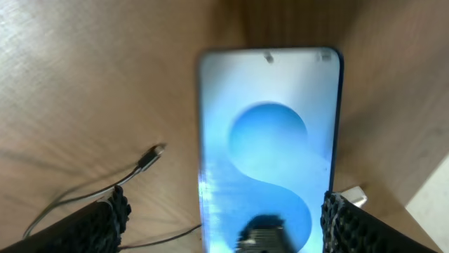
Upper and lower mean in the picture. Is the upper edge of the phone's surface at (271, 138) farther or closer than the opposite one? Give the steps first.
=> Normal (right, down, forward): (-0.03, 0.28, -0.96)
Result: Closer.
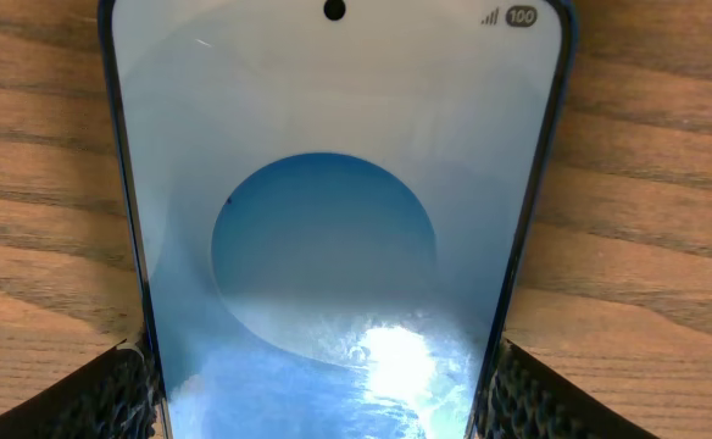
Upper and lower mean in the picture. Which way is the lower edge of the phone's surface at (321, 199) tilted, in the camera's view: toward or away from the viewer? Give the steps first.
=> Normal (right, down, forward): (0.06, 0.38, -0.92)
Result: Away from the viewer.
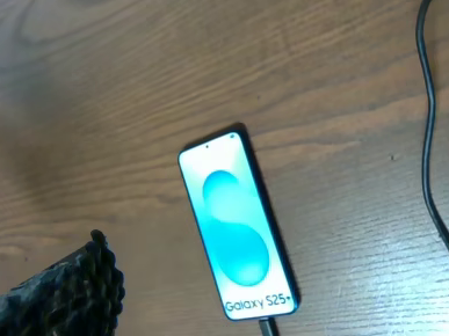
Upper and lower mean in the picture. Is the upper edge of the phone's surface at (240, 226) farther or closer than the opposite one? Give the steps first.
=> Normal (right, down, forward): (-0.56, 0.13, -0.82)
Result: Closer.
